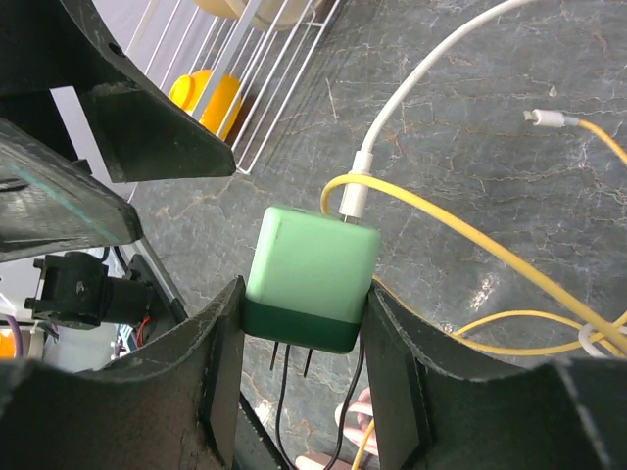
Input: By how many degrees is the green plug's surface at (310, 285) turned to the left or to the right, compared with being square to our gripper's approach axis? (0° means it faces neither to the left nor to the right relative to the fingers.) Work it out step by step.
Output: Normal (right, down, forward): (0.03, 0.13, -0.99)
Fingers: (-0.01, -0.76, 0.65)
Result: 2° right.
